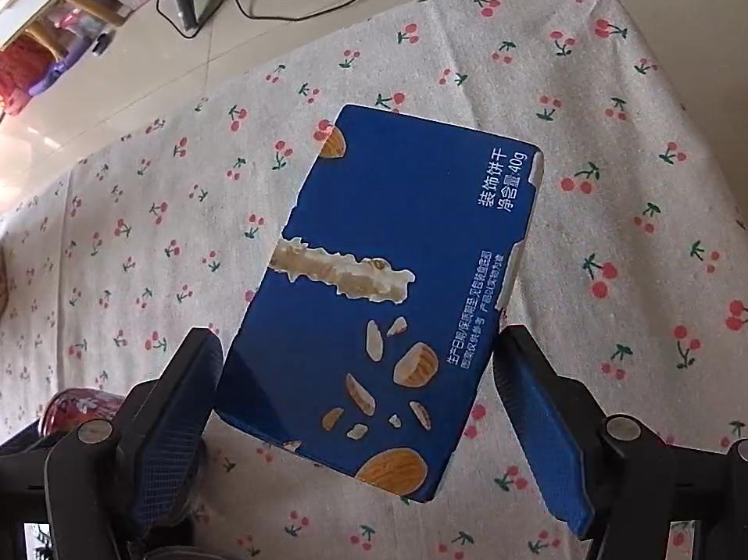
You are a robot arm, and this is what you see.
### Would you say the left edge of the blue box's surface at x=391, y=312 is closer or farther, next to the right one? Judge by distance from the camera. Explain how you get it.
Normal (right, down, forward): (-0.17, -0.26, -0.95)
Result: Farther

